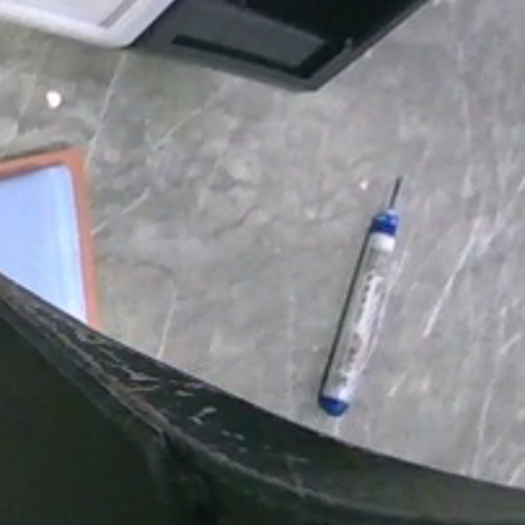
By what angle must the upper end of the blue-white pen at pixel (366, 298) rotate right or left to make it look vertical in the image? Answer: turn it left by 15°
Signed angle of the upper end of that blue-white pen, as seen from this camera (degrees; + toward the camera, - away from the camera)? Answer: -21
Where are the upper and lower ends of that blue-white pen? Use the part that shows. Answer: (398, 179) and (333, 416)
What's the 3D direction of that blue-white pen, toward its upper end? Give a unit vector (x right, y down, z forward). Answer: (0.26, -0.90, 0.36)
